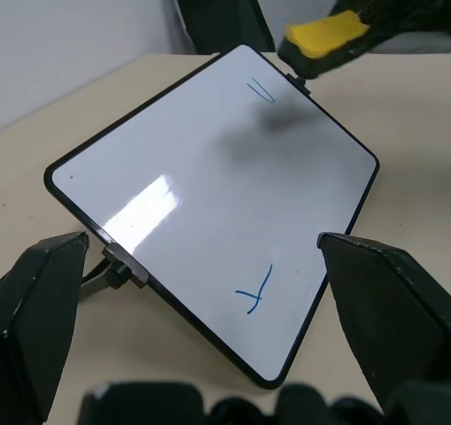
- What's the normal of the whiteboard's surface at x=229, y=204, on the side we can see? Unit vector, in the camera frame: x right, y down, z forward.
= x=0.47, y=-0.41, z=-0.78
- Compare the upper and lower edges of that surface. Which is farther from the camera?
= upper
